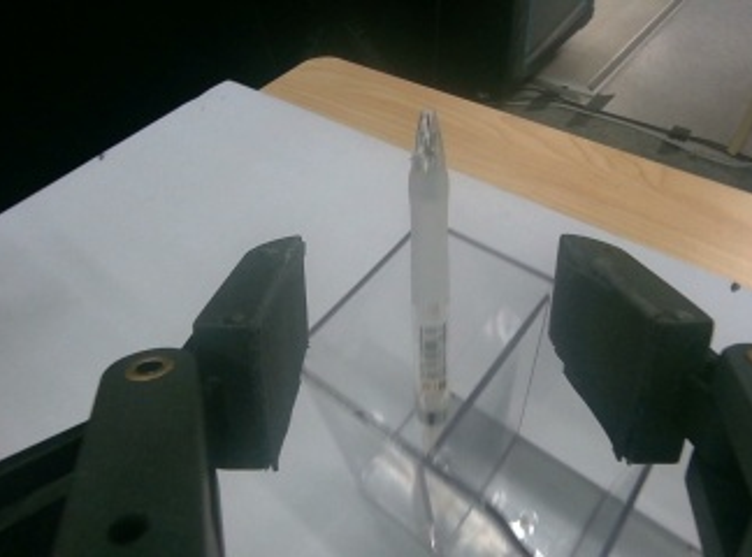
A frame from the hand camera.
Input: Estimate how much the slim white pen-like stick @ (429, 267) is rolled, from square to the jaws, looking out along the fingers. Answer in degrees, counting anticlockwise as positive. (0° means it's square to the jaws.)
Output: 3
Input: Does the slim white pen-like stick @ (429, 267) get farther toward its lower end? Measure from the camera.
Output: yes
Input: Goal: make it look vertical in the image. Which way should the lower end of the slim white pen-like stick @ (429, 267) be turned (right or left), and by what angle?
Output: turn it 1° left
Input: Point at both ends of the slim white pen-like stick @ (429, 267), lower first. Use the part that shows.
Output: (433, 423) and (426, 110)
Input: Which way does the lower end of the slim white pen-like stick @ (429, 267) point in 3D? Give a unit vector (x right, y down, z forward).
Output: x=0.05, y=0.95, z=0.29
